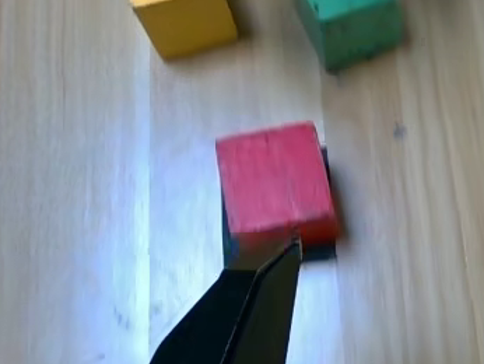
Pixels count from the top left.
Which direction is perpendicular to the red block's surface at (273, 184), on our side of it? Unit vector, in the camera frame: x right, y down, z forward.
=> [-0.19, -0.38, -0.91]
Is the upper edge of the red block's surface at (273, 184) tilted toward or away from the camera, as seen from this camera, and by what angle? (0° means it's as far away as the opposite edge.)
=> away from the camera by 22°
